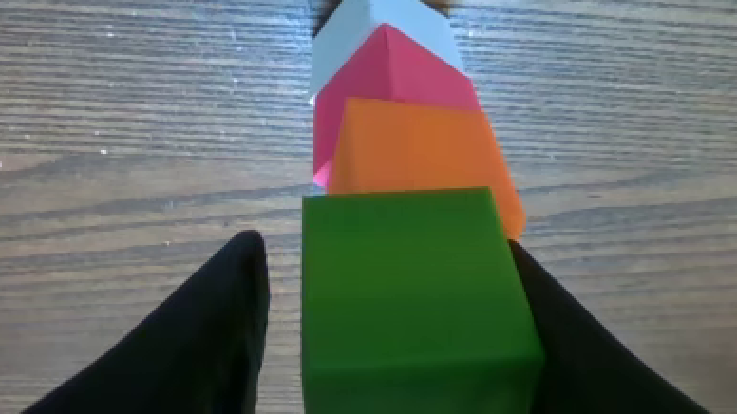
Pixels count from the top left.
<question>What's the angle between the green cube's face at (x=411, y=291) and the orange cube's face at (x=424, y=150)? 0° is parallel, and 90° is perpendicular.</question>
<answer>14 degrees</answer>
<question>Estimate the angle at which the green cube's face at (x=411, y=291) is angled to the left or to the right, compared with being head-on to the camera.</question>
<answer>5 degrees right</answer>
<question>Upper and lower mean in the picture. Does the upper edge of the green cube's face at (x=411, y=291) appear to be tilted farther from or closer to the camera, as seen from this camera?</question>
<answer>Farther</answer>
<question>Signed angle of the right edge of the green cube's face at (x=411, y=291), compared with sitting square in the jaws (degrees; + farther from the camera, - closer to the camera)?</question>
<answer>5</answer>
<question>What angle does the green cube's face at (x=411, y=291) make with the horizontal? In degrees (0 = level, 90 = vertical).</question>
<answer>83 degrees</answer>
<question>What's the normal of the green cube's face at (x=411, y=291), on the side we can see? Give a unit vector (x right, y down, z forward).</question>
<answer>(0.02, -0.60, -0.80)</answer>
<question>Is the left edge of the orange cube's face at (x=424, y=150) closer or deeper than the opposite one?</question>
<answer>Closer</answer>
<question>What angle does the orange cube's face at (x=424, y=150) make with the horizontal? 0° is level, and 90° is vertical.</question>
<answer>87 degrees</answer>
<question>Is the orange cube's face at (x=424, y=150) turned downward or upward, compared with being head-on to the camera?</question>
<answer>Up</answer>
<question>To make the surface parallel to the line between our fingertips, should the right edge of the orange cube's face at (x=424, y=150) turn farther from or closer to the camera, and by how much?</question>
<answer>Turn it 18 degrees closer to the camera</answer>
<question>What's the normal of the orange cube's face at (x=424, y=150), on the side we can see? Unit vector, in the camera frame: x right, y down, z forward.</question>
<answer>(0.26, -0.64, -0.72)</answer>
